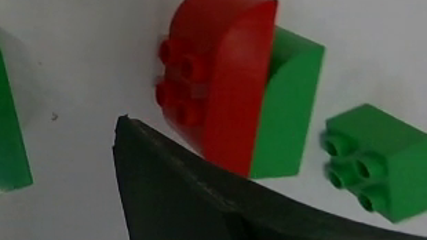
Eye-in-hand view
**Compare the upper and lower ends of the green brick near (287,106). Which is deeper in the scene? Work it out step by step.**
Ends: lower (272,182); upper (303,30)
Axis, upper to lower (right, down, forward): (-0.16, 0.93, 0.33)
Result: the lower end

